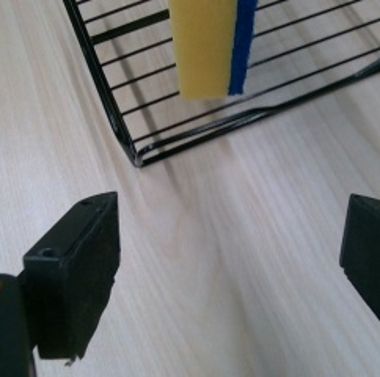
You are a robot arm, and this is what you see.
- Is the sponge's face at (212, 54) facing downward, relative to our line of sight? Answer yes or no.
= Yes
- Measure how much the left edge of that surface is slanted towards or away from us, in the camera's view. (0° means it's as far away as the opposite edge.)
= 5° towards us
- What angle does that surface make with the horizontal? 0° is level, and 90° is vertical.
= 90°
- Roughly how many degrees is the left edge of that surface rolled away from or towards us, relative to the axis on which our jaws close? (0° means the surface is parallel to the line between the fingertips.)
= 3° towards us
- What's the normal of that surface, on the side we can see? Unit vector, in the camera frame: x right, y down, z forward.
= [0.03, 0.94, -0.34]
